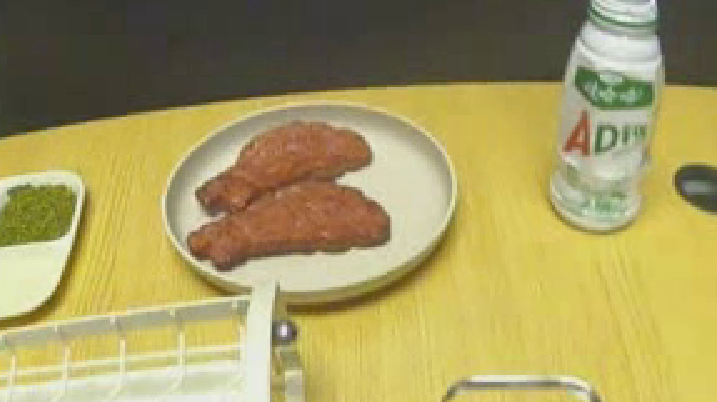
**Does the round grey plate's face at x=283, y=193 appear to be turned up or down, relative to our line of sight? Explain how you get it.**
Normal (right, down, forward): (-0.06, -0.71, -0.70)
Result: up

